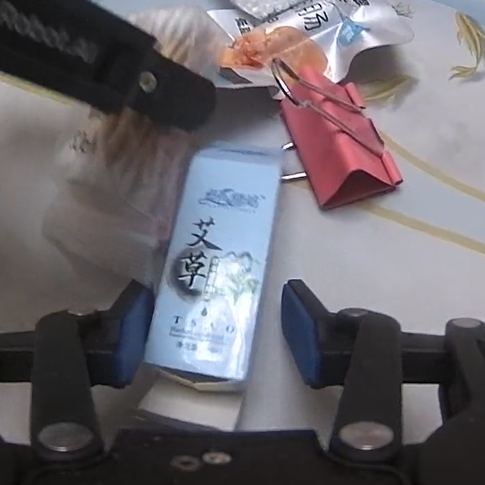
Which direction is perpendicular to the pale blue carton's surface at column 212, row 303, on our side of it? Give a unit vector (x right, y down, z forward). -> x=-0.04, y=-0.39, z=-0.92
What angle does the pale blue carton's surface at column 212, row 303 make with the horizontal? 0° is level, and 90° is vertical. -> 2 degrees.
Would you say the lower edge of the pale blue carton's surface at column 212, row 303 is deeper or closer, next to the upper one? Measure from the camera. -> Closer.
